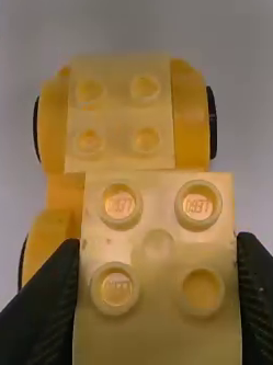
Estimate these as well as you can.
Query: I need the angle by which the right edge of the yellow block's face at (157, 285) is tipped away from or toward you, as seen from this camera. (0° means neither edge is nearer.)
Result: toward me by 2°
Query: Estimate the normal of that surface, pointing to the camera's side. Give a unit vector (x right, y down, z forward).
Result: x=-0.08, y=-0.25, z=-0.96
